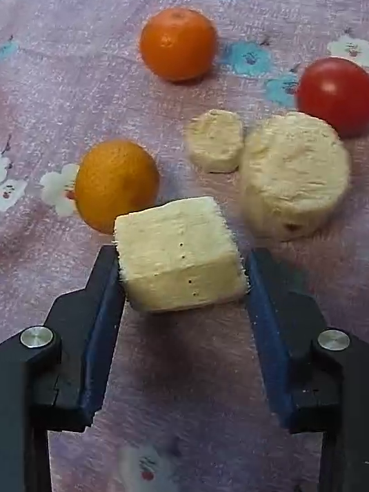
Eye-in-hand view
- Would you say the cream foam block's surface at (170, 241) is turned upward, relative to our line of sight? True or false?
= True.
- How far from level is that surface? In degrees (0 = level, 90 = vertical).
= 6 deg.
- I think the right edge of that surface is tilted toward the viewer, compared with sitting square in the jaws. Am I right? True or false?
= True.
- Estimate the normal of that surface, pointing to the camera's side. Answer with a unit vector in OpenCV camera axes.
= [-0.17, -0.51, -0.85]
